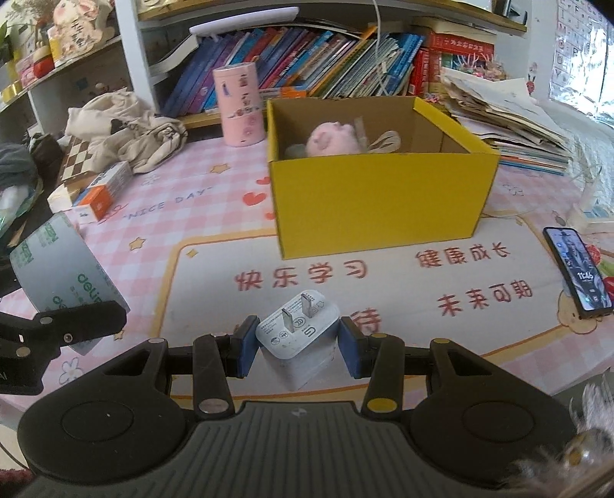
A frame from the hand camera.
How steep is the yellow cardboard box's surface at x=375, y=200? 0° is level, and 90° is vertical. 89 degrees.
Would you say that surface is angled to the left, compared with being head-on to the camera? Nope.
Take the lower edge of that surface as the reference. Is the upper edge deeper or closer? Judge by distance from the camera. Closer.
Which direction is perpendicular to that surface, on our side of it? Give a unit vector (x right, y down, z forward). x=0.12, y=0.70, z=-0.70
